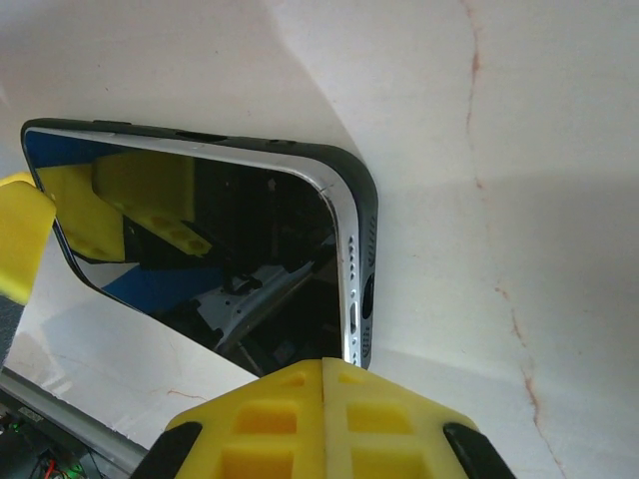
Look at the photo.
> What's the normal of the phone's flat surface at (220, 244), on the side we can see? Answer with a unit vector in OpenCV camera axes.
x=-0.54, y=0.38, z=-0.75
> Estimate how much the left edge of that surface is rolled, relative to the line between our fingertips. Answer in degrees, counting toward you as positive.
-32
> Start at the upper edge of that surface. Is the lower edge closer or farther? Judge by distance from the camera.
farther
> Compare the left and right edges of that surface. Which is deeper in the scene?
the left edge
